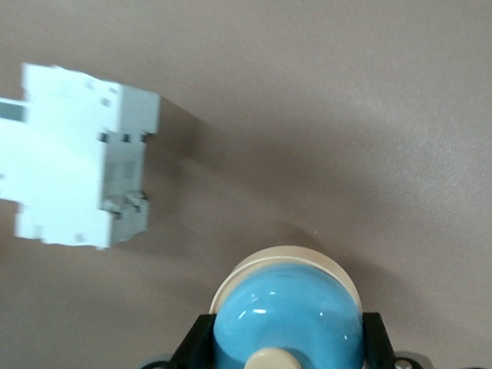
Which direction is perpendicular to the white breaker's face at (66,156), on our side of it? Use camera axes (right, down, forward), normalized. x=-0.22, y=0.12, z=-0.97
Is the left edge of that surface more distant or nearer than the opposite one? more distant
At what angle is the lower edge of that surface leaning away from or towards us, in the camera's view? 4 degrees away
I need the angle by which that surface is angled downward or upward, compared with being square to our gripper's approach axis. 1 degree down
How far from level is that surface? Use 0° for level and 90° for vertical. 1 degree
